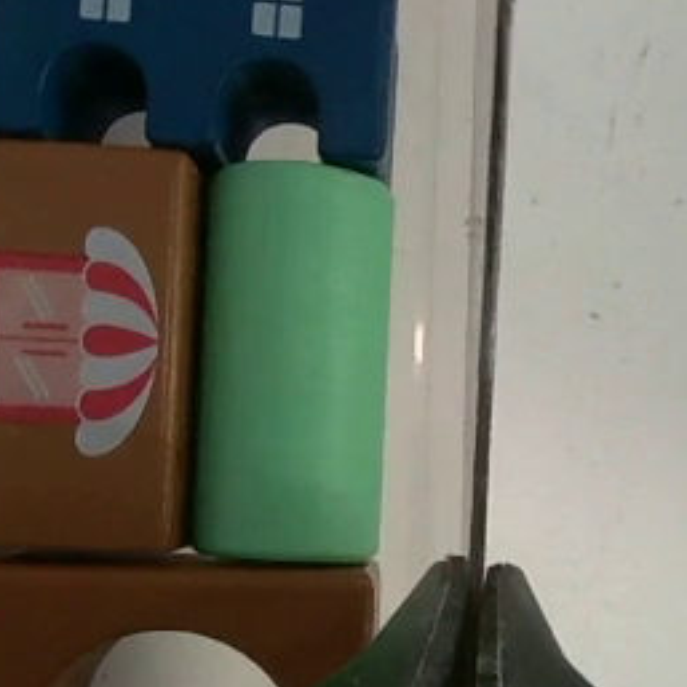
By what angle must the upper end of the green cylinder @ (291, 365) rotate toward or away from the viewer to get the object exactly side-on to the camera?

turn it toward the viewer by 7°

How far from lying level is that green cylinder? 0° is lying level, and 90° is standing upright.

1°

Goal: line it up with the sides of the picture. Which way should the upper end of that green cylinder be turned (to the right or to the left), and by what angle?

turn it left by 4°

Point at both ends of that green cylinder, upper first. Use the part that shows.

(306, 163) and (278, 561)

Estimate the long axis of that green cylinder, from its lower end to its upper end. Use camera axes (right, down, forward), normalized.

[0.08, -0.99, 0.14]

